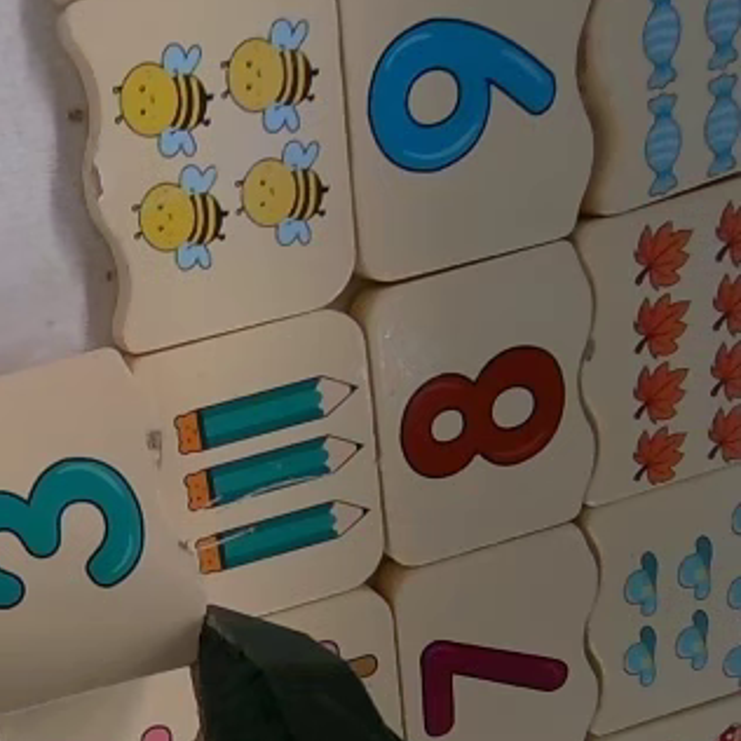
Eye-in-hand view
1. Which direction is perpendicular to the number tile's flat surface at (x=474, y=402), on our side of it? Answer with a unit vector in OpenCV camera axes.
x=0.48, y=0.17, z=-0.86
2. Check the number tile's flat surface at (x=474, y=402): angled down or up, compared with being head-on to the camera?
Down.
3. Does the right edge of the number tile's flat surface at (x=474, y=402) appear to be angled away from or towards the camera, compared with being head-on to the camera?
Away from the camera.
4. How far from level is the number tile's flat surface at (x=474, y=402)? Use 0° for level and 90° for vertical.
2°.
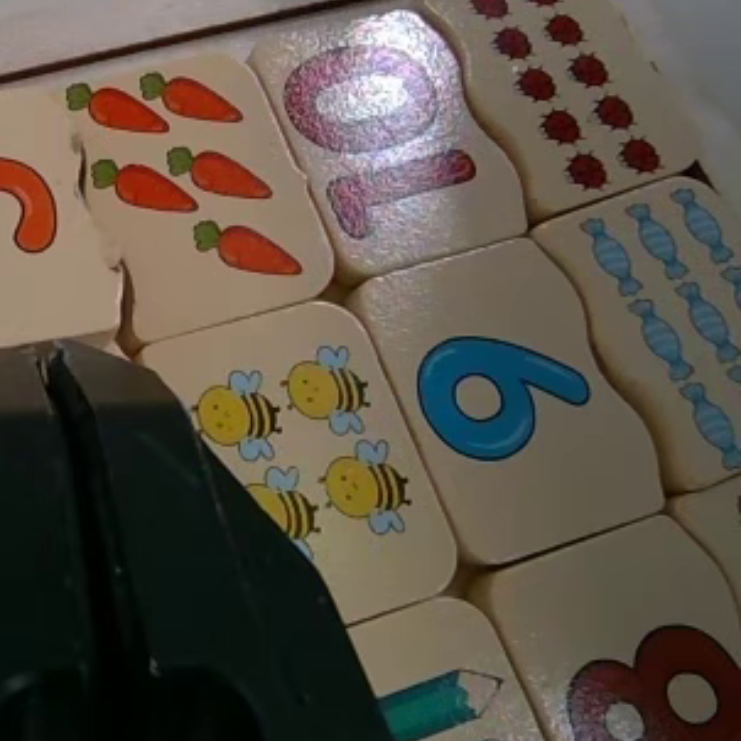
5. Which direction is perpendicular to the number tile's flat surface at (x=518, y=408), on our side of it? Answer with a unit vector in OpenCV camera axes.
x=0.43, y=-0.27, z=-0.86
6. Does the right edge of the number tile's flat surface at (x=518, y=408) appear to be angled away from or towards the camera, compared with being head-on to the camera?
Away from the camera.
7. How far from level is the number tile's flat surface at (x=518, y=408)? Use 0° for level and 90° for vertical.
3°.
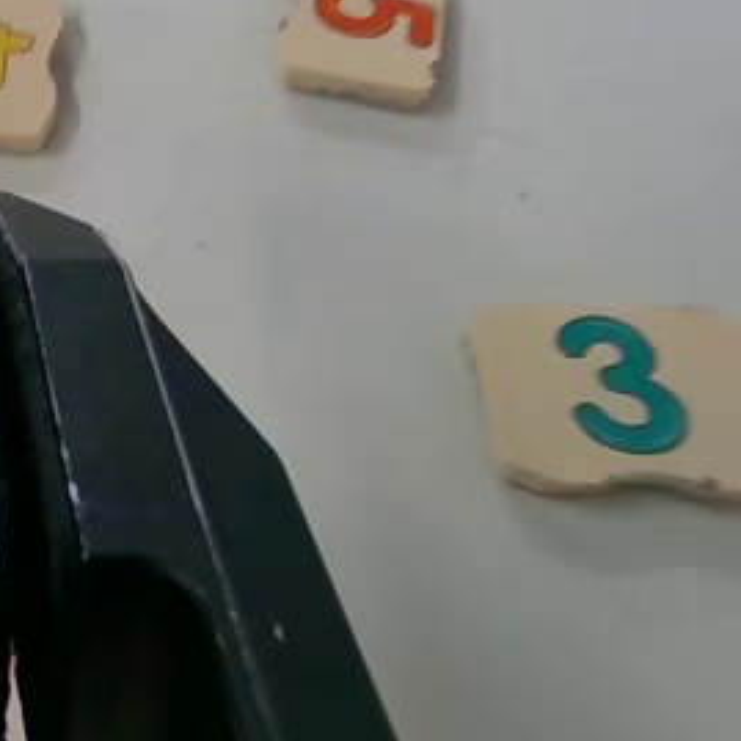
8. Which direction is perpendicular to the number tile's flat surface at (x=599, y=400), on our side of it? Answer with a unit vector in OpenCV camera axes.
x=0.20, y=-0.51, z=-0.84
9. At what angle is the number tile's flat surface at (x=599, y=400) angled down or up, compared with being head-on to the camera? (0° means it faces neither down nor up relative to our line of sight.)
Up by 32°.
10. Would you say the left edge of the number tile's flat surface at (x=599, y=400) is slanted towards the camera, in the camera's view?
Yes.
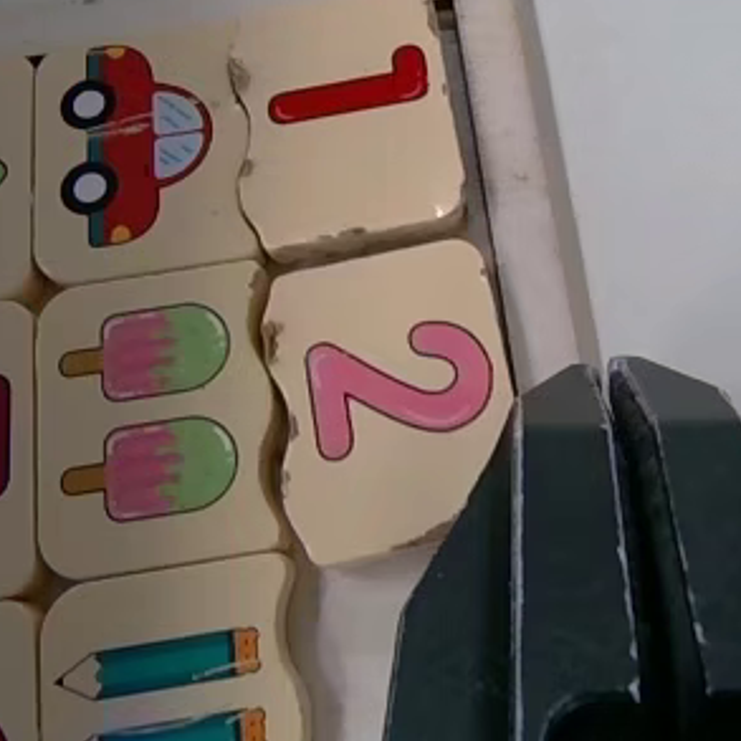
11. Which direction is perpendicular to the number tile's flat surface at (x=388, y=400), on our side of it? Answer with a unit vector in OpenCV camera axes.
x=-0.17, y=-0.27, z=-0.95
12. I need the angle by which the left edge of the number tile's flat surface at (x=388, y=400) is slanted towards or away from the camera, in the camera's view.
Away from the camera by 9°.
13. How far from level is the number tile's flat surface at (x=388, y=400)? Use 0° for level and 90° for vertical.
4°.
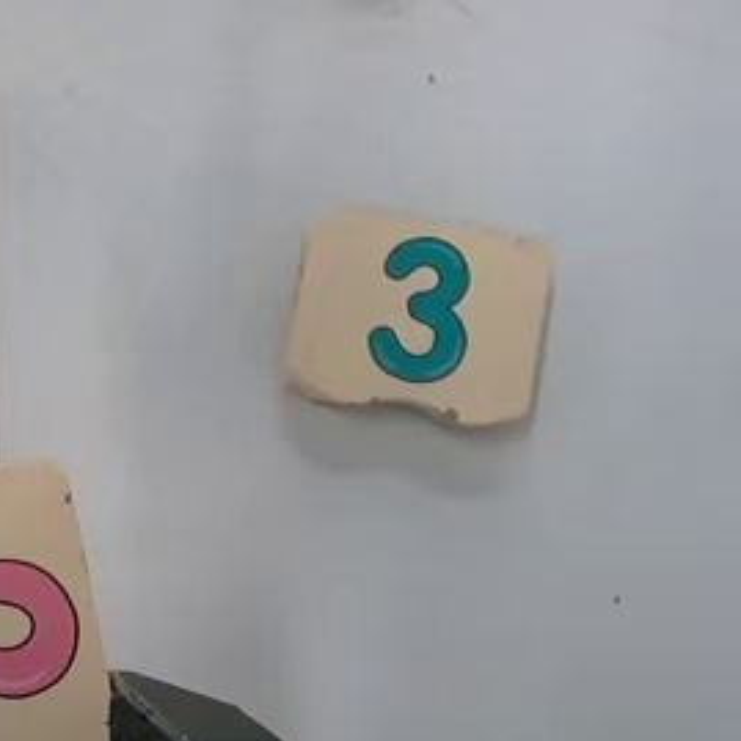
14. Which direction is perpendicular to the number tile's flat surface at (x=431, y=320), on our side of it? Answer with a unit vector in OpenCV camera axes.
x=0.43, y=-0.21, z=-0.88
